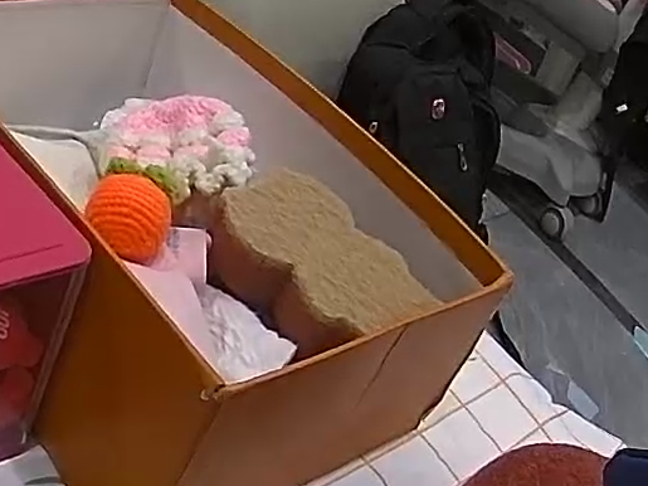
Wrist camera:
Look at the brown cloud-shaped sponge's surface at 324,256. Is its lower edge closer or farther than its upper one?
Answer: Closer.
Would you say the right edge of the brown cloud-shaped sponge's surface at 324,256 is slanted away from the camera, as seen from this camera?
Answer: Yes.
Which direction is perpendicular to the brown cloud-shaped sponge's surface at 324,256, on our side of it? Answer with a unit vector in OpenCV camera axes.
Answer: (0.37, -0.70, -0.61)
